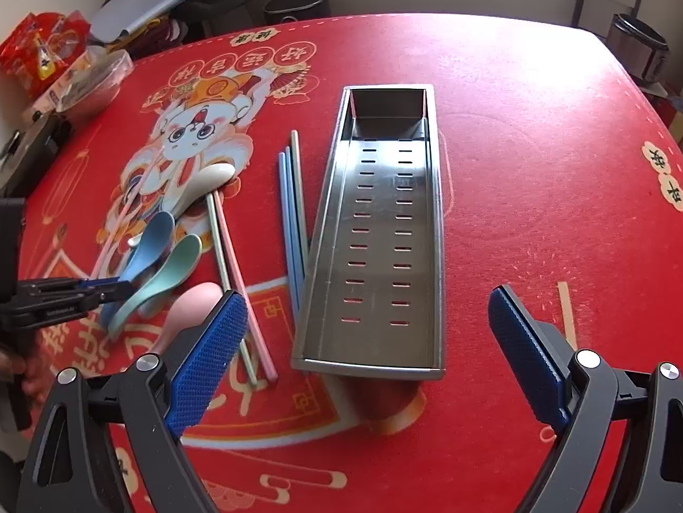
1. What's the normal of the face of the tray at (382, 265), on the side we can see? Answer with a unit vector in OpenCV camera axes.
(-0.16, -0.43, -0.89)
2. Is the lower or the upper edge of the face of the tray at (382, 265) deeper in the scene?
upper
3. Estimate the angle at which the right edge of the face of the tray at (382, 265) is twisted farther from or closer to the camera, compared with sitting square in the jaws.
closer by 6°
